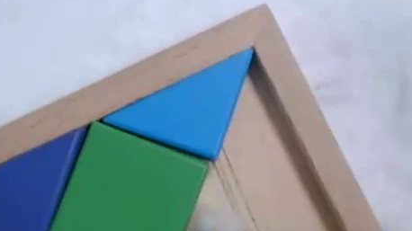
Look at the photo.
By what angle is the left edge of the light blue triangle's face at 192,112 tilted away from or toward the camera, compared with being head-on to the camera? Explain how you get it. Normal (right, down, forward): x=0.00, y=-0.19, z=-0.98
Result: away from the camera by 2°
